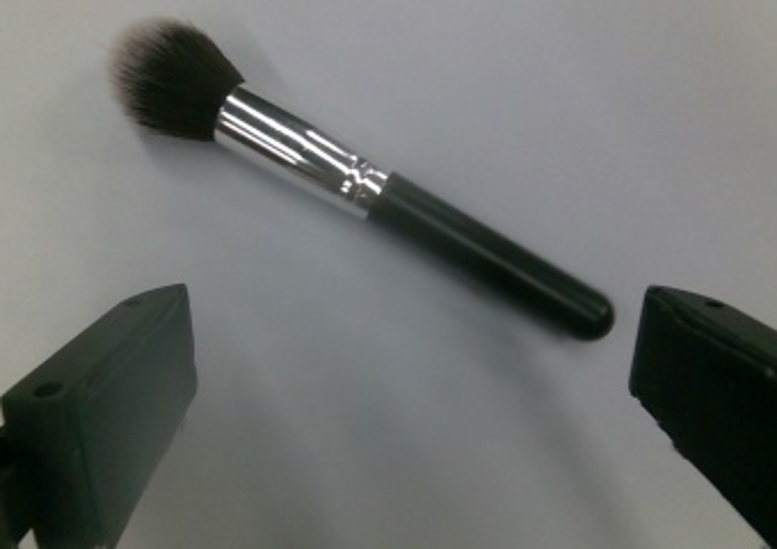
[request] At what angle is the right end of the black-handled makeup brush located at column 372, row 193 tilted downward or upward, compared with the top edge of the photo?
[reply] 29° down
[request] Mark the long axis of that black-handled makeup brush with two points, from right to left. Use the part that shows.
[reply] column 610, row 327 and column 116, row 50
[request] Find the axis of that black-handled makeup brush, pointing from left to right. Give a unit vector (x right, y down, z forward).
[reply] x=0.87, y=0.49, z=0.07
